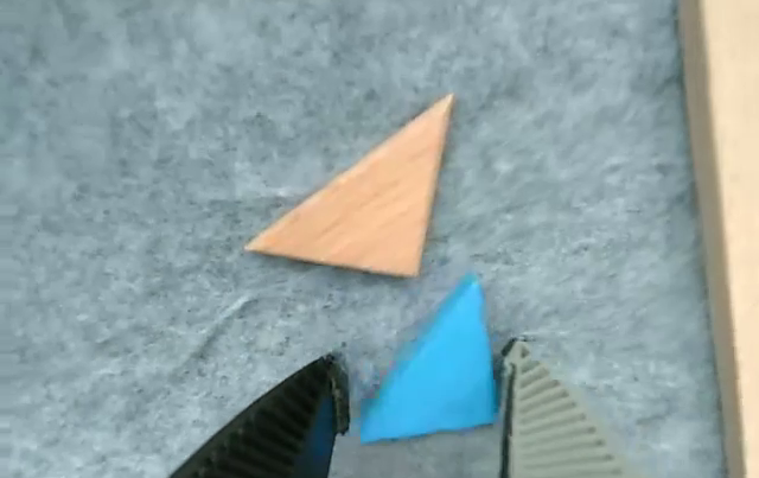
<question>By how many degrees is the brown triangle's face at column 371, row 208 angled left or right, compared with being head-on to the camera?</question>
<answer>5 degrees left</answer>
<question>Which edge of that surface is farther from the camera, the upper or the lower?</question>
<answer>the lower edge</answer>
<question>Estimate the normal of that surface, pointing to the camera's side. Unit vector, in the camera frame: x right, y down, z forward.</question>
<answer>x=-0.07, y=0.28, z=-0.96</answer>
